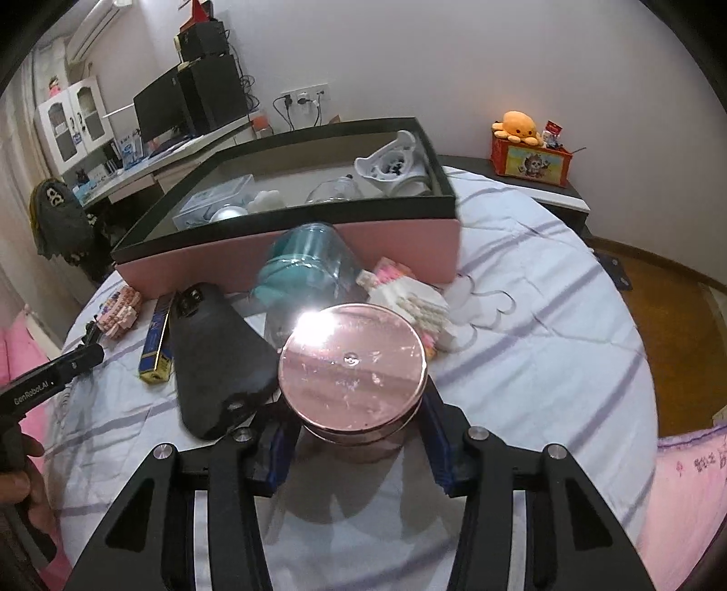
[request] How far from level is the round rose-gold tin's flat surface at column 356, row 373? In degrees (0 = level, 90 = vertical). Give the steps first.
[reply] Normal (right, down, forward): (0.04, -0.63, -0.78)
Up: (-0.13, -0.68, -0.72)
Result: 10°.
